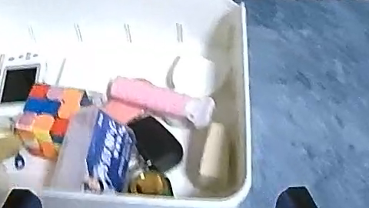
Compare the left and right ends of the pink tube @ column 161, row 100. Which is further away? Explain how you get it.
Ends: left column 110, row 84; right column 212, row 116
Axis, right to left (right, down, forward): (-0.90, -0.27, 0.35)
Result: The left end.
